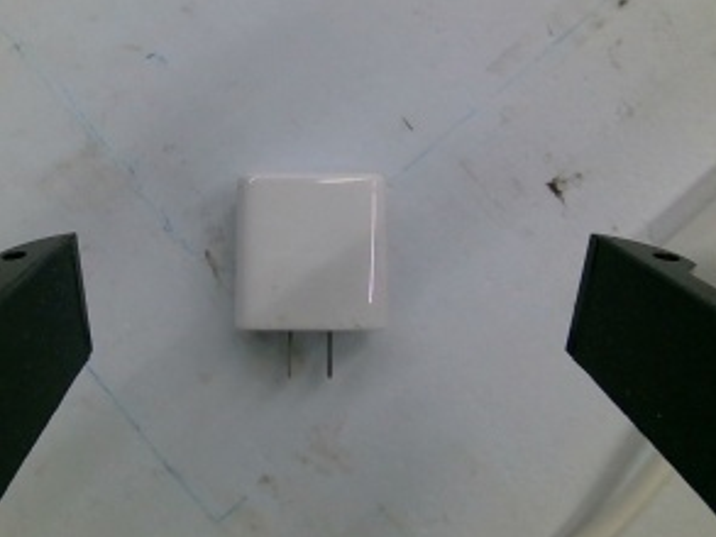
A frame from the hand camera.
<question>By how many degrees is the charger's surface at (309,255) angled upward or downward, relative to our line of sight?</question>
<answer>5 deg upward</answer>
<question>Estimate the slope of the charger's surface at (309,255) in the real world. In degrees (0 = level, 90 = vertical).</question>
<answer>2 deg</answer>
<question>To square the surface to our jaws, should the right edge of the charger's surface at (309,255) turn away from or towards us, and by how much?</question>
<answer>turn it 2 deg away from us</answer>
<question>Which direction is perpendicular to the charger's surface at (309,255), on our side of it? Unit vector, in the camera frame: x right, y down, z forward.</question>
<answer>[0.10, -0.06, -0.99]</answer>
